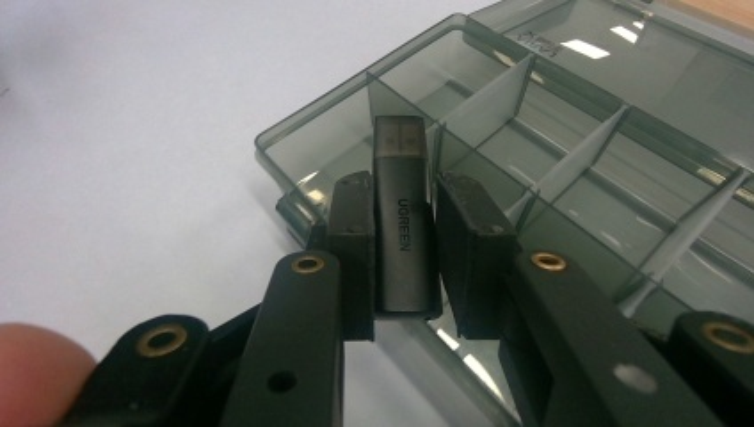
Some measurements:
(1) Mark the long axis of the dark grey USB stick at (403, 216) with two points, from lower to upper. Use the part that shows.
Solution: (409, 316) and (397, 116)
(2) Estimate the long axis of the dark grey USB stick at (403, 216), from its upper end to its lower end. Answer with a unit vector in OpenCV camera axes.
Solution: x=0.02, y=0.85, z=-0.52
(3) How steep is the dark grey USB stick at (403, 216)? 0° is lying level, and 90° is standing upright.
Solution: 0°
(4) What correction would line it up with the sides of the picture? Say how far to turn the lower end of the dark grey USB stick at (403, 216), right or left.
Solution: Turn it 4° left
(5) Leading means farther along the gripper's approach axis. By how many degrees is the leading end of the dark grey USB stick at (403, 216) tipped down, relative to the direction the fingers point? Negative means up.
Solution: -41
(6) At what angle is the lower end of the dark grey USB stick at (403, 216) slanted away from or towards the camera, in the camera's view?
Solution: 33° towards
